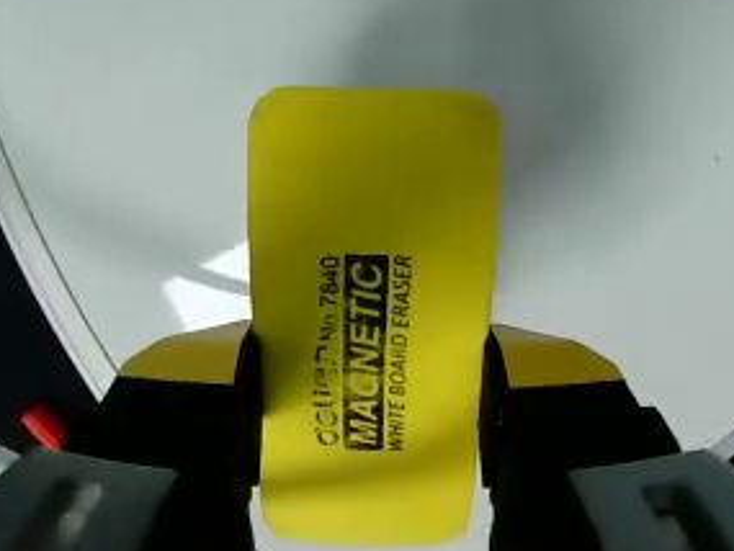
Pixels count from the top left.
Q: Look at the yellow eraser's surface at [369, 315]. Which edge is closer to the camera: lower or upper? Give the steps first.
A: Normal (right, down, forward): x=-0.05, y=0.26, z=-0.96
Result: The upper edge
